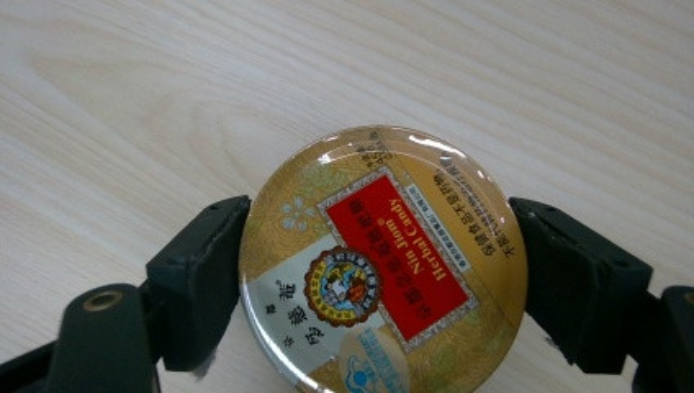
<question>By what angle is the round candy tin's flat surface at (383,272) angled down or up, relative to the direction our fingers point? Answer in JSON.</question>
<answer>{"direction": "up", "degrees": 29}</answer>
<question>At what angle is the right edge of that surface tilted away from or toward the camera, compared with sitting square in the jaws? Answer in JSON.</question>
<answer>{"direction": "away", "degrees": 2}</answer>
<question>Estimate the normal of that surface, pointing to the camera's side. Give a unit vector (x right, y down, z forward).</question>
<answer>(0.04, -0.19, -0.98)</answer>
